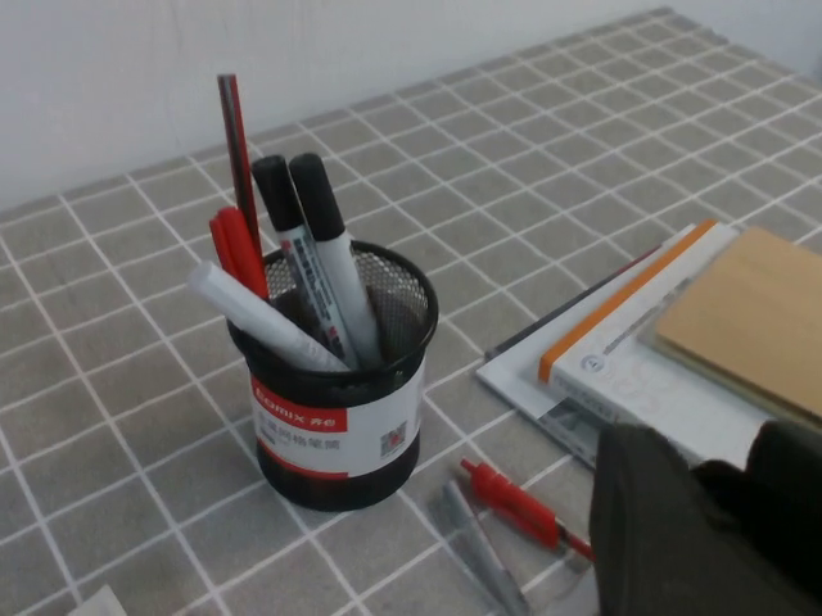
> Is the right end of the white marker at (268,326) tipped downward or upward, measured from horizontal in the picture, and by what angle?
37° down
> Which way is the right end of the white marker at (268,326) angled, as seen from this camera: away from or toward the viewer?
away
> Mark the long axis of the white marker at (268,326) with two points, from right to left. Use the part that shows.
(340,379) and (193,271)
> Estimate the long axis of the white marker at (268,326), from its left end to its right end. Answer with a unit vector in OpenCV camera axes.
x=0.56, y=0.52, z=0.64
